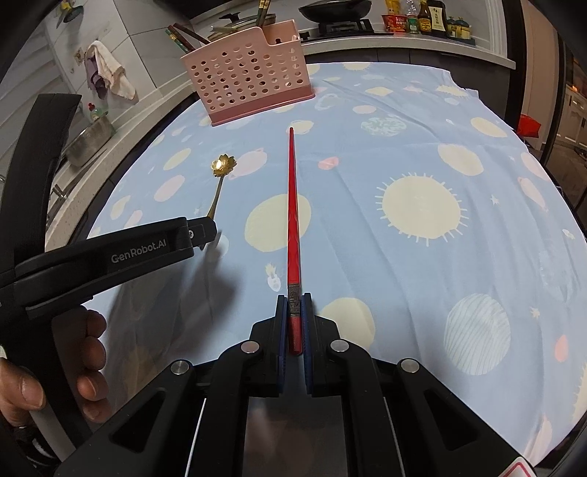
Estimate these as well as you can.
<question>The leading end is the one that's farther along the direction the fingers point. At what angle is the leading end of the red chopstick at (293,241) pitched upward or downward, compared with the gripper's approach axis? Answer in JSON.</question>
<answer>{"direction": "up", "degrees": 39}</answer>
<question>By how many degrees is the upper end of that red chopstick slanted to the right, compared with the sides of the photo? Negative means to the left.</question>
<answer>-1</answer>
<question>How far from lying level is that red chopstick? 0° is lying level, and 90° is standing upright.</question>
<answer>1°</answer>
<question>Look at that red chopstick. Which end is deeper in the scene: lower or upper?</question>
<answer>upper</answer>
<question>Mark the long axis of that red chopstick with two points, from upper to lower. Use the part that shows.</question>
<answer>(291,127) and (295,355)</answer>
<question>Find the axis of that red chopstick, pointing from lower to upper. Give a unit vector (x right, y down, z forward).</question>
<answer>(-0.01, -0.79, 0.61)</answer>
